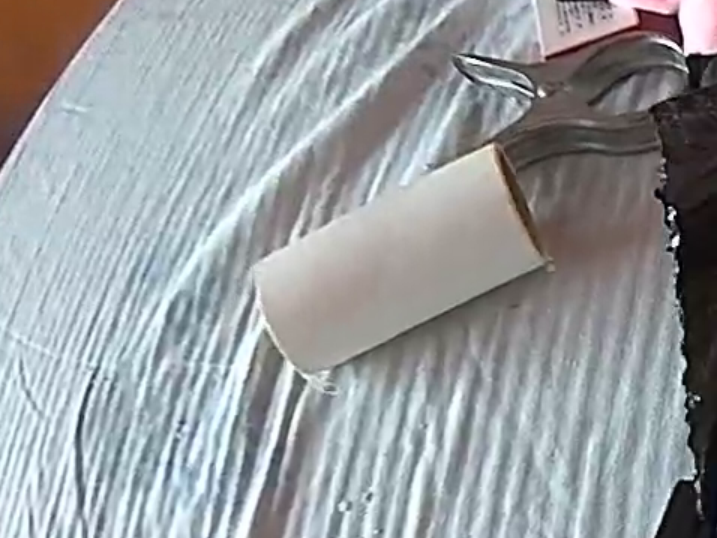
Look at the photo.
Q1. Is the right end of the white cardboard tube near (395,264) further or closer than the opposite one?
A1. Closer

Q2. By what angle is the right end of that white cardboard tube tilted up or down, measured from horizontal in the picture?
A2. Up by 28°

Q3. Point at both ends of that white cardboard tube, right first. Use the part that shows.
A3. (524,197) and (269,334)

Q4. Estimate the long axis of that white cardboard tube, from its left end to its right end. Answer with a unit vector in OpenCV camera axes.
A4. x=0.85, y=-0.44, z=-0.30

